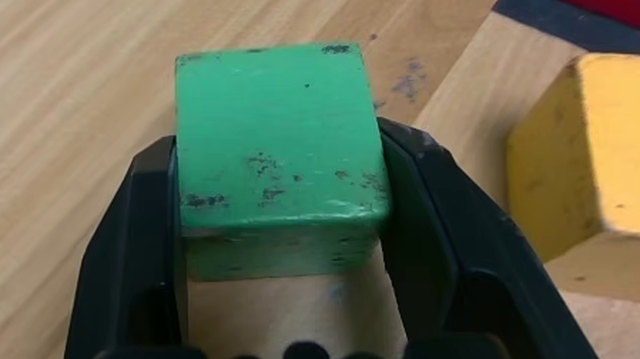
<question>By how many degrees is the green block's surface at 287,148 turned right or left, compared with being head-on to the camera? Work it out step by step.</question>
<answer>Normal (right, down, forward): (0.10, -0.42, -0.90)
Result: 3 degrees right.</answer>
